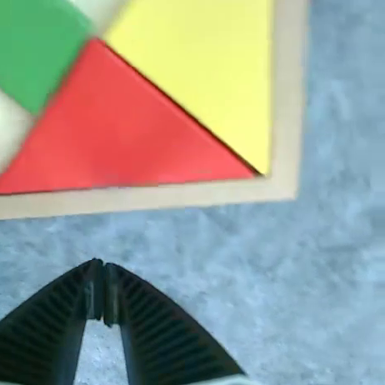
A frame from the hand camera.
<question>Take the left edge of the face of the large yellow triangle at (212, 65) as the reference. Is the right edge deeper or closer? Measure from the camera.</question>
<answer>deeper</answer>
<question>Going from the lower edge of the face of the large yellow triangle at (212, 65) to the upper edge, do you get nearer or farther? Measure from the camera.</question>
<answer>nearer</answer>
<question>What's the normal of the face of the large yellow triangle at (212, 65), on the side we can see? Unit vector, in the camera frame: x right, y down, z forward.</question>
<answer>x=0.09, y=0.45, z=-0.89</answer>
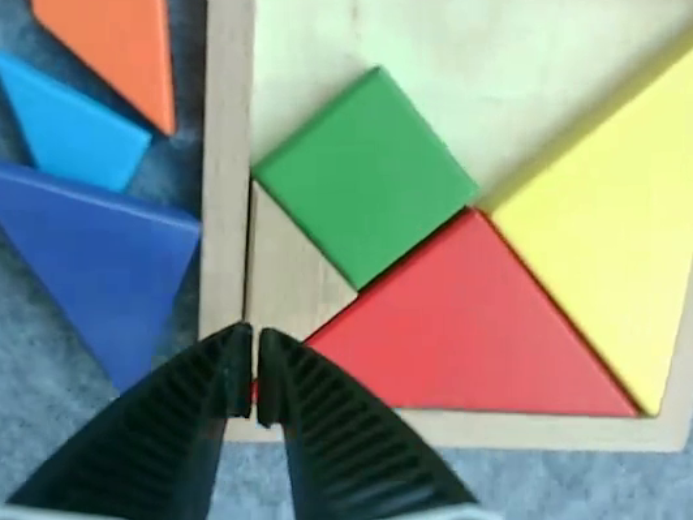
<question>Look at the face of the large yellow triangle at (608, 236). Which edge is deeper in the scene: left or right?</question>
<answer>right</answer>
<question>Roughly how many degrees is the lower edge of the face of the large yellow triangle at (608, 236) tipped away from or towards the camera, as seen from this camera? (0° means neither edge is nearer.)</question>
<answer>16° away</answer>
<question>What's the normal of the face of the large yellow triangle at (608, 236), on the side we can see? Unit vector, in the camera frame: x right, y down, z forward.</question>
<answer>x=0.17, y=0.28, z=-0.95</answer>
